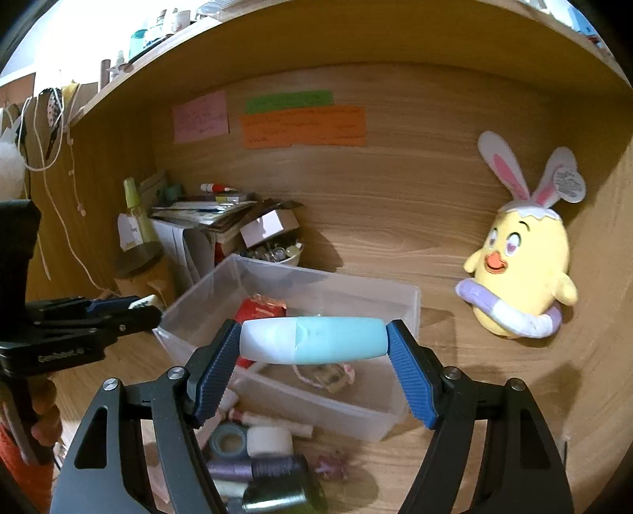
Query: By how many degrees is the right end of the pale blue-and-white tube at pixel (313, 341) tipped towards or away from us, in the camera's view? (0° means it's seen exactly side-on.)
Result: Away by 3°
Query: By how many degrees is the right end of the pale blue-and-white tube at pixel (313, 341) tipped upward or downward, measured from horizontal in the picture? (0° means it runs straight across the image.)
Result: Up by 1°
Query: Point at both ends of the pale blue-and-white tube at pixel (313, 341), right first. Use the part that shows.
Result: (387, 338) and (240, 340)
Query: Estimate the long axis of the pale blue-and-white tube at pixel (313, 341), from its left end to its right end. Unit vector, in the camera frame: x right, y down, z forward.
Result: [1.00, 0.01, 0.07]
